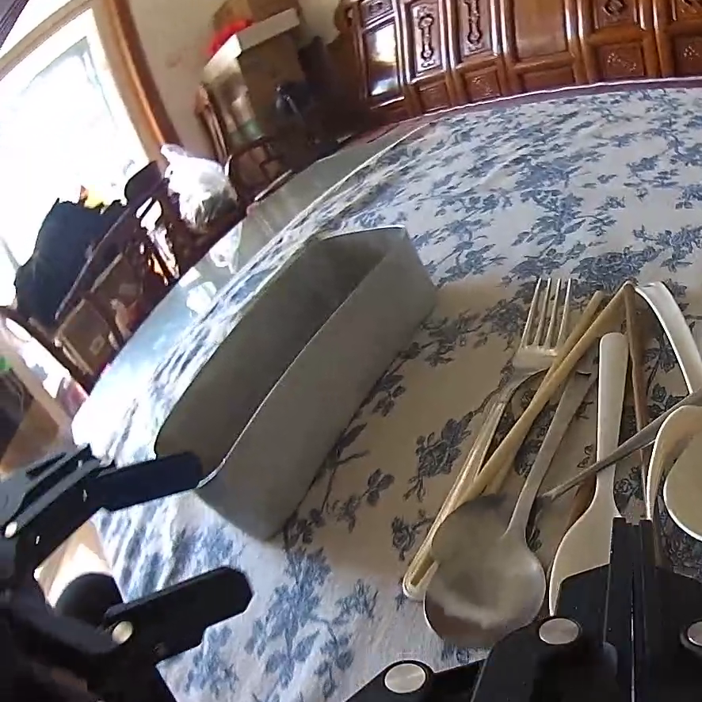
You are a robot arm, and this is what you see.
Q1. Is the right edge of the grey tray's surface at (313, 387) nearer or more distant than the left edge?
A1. More distant.

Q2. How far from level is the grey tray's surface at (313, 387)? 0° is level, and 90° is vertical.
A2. 89 degrees.

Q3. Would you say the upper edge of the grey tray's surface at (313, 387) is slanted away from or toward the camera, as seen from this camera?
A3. Toward.

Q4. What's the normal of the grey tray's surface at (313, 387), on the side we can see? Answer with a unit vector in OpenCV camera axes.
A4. (0.63, 0.08, -0.77)

